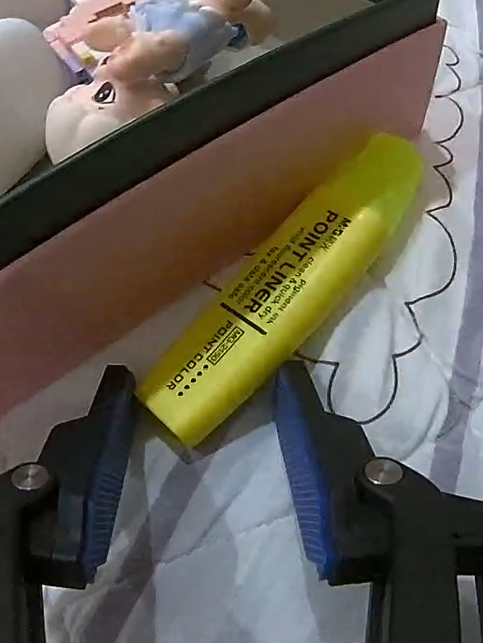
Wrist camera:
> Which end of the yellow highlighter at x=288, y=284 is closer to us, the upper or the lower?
the lower end
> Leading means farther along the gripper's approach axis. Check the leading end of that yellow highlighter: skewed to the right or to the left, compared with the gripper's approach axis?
right
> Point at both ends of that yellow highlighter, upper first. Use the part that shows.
x=409, y=141 and x=160, y=422
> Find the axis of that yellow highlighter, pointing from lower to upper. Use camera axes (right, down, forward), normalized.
x=0.66, y=-0.72, z=0.22
